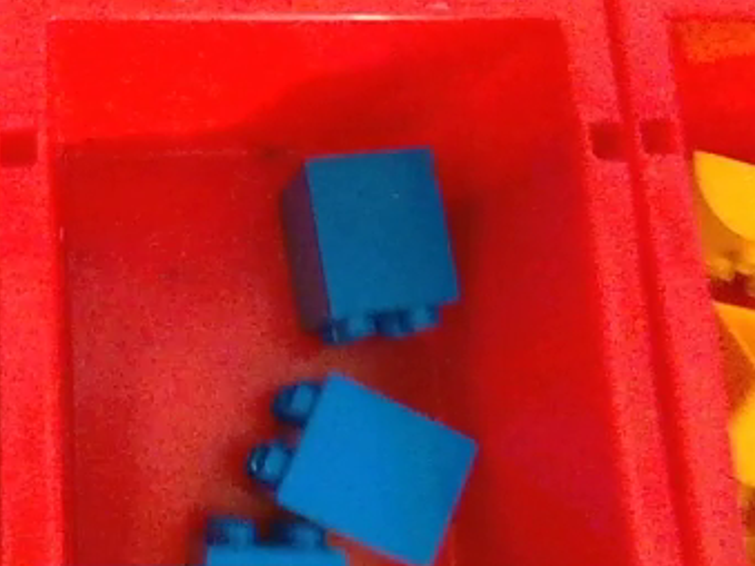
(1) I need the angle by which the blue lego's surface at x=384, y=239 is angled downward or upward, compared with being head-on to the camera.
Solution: 13° upward
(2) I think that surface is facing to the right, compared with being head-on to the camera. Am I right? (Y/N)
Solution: Y
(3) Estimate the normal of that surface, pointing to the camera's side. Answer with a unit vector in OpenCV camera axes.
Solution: (0.30, -0.16, -0.94)
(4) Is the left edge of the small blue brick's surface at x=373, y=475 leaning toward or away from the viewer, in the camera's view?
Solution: toward the viewer
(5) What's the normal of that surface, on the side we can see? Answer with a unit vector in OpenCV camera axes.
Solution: (0.33, -0.17, -0.93)
